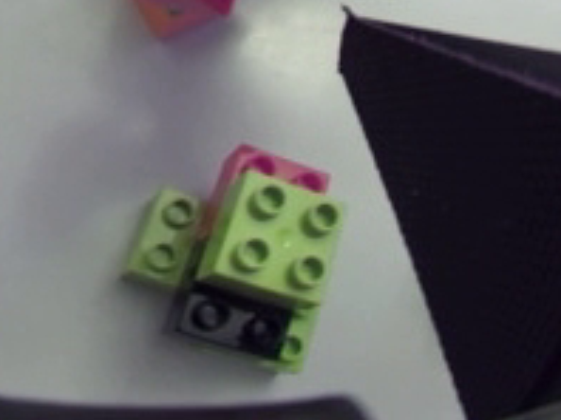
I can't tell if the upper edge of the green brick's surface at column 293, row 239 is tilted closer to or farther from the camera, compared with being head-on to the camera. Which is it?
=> farther from the camera
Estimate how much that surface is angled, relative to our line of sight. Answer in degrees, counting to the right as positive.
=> 24
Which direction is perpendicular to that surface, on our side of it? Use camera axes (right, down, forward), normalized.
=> (0.38, -0.22, -0.90)
